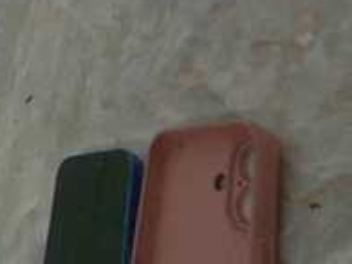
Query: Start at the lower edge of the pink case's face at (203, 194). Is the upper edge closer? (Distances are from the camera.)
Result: No.
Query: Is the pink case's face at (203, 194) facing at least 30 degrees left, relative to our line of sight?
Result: Yes.
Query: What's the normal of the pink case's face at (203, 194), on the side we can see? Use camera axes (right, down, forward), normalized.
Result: x=-0.76, y=-0.31, z=-0.57
